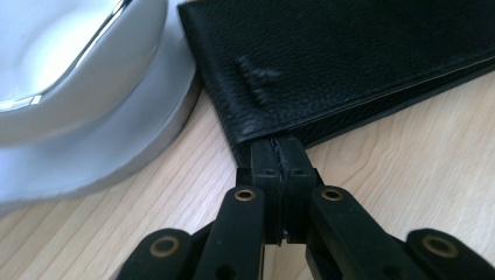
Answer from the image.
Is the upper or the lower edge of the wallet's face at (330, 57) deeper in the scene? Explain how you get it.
Normal (right, down, forward): (-0.01, -0.38, -0.92)
Result: Upper.
